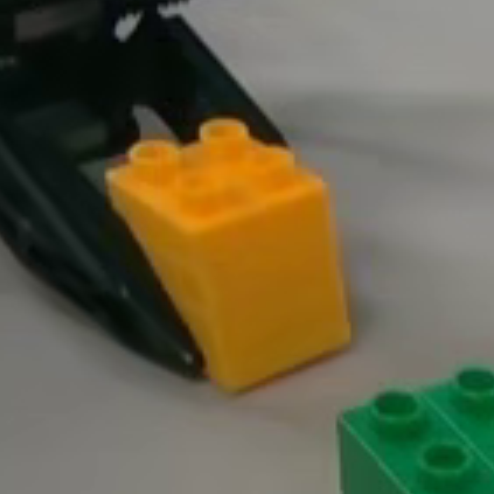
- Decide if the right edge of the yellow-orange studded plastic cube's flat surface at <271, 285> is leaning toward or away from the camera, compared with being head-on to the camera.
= Away from the camera
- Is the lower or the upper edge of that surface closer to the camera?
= The upper edge
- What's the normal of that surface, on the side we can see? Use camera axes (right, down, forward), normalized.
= x=0.48, y=0.42, z=-0.77
